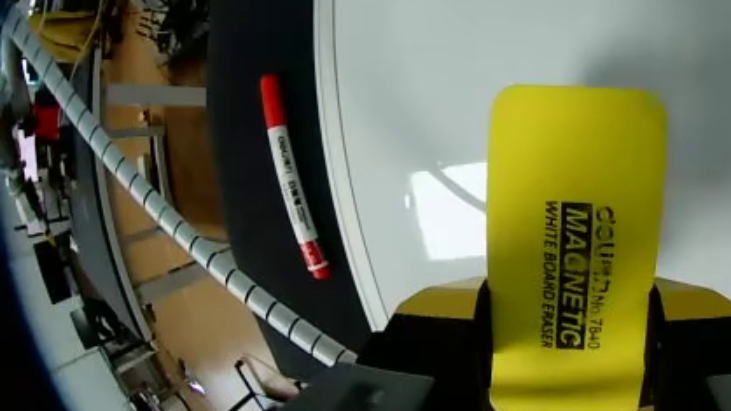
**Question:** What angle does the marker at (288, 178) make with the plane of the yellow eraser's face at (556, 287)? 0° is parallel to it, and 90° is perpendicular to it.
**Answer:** 4°.

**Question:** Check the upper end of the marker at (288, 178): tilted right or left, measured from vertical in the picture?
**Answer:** Left.

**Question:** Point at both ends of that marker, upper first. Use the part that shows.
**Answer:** (267, 74) and (322, 278)

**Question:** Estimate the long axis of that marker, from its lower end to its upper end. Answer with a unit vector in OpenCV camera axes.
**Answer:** x=-0.31, y=-0.95, z=-0.04

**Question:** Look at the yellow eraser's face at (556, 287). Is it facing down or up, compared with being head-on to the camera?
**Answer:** Down.

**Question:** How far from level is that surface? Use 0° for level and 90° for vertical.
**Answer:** 6°.

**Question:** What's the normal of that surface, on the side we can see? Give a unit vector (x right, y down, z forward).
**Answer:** x=-0.53, y=0.14, z=-0.83

